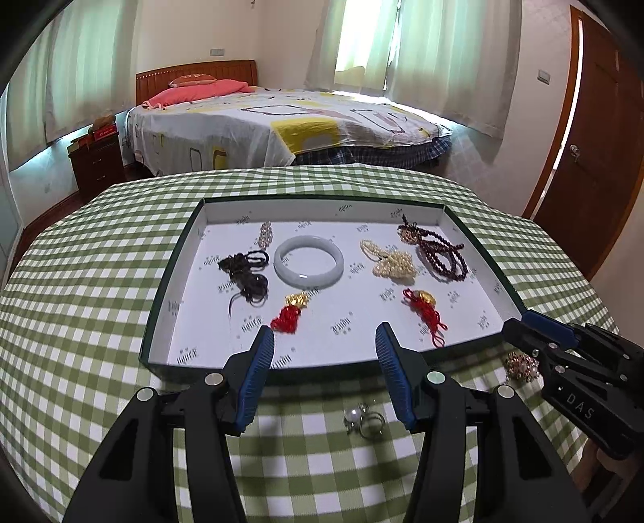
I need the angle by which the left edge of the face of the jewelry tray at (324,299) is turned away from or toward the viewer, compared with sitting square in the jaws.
toward by 6°

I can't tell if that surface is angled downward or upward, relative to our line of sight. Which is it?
up

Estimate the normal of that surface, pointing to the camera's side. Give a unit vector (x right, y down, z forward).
(0.10, -0.74, -0.67)

